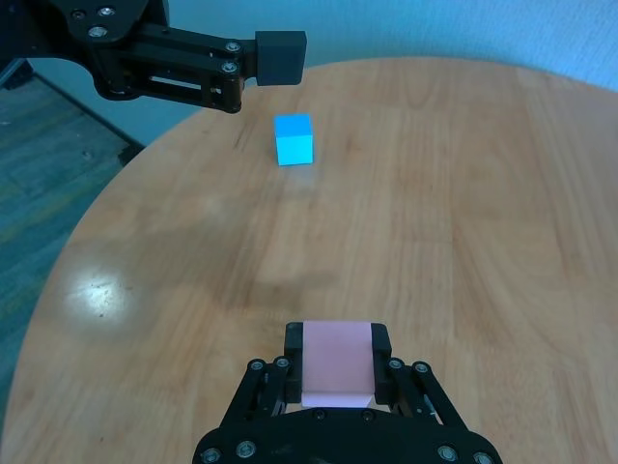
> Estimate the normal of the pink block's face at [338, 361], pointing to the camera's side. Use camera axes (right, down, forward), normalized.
[0.05, -0.61, -0.79]
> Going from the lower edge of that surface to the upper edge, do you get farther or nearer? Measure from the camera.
Farther
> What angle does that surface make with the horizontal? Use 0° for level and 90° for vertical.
4 degrees
